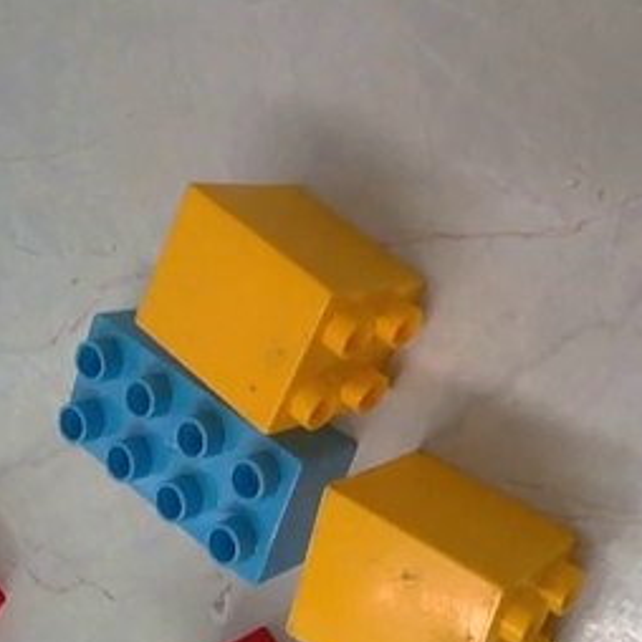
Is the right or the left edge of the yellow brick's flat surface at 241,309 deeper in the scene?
Left
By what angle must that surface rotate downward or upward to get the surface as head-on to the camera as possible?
Turn it up by 7°
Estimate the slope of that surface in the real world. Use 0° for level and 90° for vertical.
0°
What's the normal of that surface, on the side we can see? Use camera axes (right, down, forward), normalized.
(-0.61, 0.10, -0.79)
